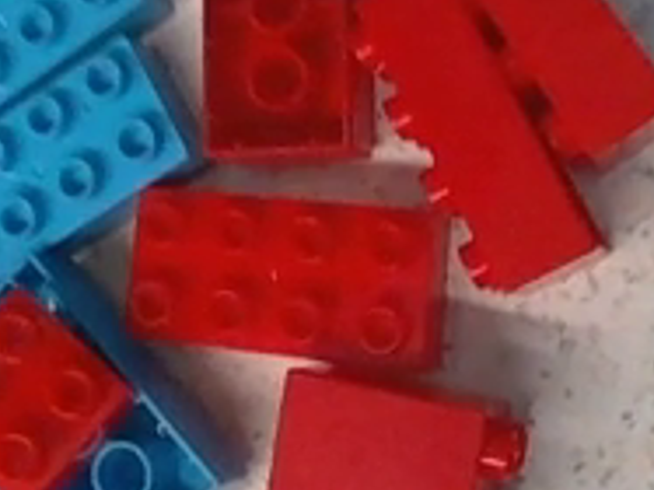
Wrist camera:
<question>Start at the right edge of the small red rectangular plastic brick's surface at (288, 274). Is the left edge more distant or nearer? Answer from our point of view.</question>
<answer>more distant</answer>
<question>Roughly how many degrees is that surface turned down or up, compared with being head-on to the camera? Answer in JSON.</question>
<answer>{"direction": "down", "degrees": 1}</answer>
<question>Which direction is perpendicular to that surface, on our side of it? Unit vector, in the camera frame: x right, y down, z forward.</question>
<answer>[-0.23, -0.01, -0.97]</answer>
